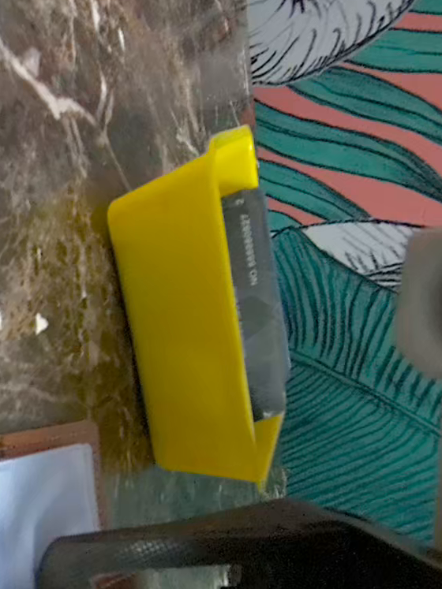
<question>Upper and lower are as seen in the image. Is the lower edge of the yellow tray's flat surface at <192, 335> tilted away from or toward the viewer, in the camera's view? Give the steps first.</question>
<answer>Normal (right, down, forward): [-0.36, 0.26, -0.90]
Result: away from the viewer</answer>
